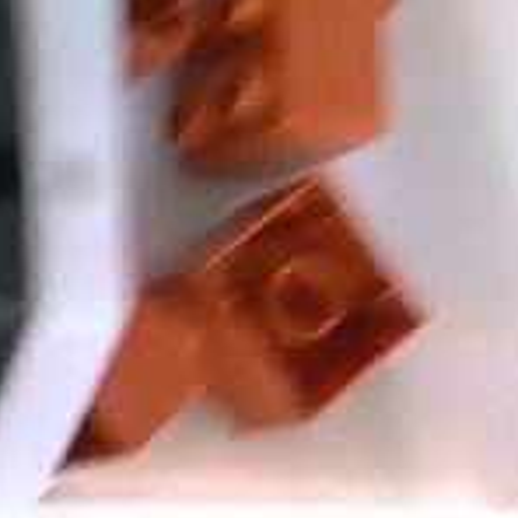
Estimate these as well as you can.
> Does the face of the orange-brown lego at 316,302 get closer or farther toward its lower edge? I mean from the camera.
closer
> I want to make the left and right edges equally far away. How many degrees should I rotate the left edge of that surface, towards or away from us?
turn it away from us by 31°
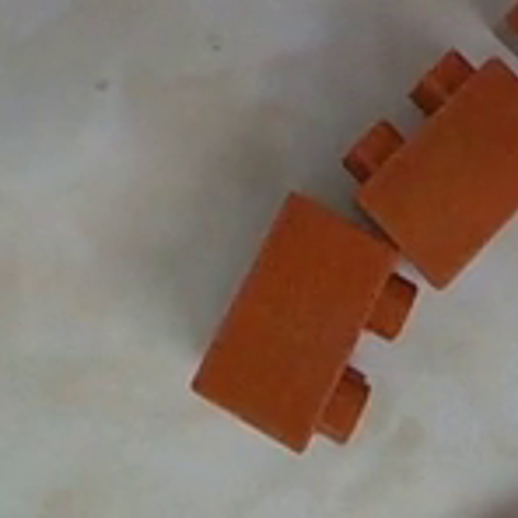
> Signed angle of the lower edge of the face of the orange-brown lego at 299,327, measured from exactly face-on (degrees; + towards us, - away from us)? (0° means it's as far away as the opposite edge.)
-4
